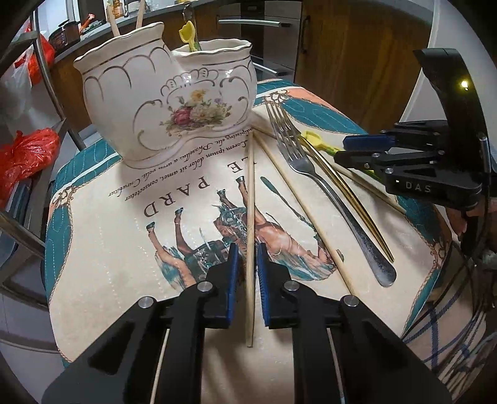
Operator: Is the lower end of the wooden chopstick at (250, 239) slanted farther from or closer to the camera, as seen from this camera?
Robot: closer
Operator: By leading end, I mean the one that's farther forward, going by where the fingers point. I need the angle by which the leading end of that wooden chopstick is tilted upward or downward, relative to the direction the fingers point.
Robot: up by 41 degrees
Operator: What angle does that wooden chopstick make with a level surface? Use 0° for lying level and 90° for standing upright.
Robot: 1 degree
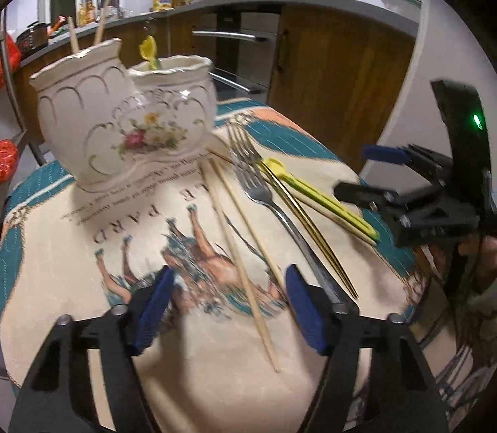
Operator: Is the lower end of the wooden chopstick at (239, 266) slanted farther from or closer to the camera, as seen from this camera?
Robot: closer
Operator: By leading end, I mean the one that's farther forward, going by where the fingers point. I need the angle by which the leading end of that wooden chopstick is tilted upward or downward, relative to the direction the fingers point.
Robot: up by 38 degrees
